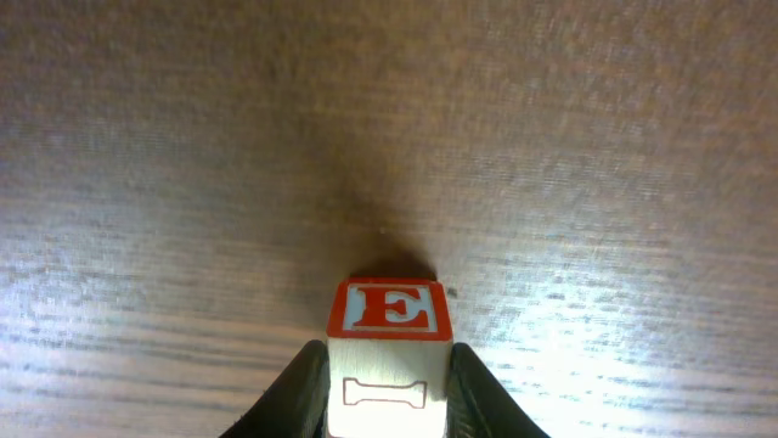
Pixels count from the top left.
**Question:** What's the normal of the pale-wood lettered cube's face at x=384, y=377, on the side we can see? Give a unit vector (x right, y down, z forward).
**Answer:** (0.01, 0.21, -0.98)

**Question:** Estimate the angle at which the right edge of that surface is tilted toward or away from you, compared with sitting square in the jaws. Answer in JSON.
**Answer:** {"direction": "away", "degrees": 1}

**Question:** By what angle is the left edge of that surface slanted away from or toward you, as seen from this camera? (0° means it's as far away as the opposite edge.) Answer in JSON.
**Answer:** {"direction": "none", "degrees": 0}

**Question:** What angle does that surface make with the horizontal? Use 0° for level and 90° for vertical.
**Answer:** 7 degrees

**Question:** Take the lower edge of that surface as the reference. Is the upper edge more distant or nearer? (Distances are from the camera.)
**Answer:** nearer

